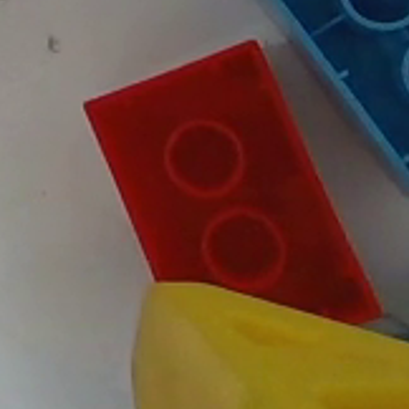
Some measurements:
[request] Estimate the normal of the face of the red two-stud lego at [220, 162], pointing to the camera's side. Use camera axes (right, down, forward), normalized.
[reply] (0.00, 0.11, -0.99)
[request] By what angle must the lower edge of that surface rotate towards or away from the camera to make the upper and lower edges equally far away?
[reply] Turn it 4° towards the camera.
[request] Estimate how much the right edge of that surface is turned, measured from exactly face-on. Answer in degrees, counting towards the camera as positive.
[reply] -1
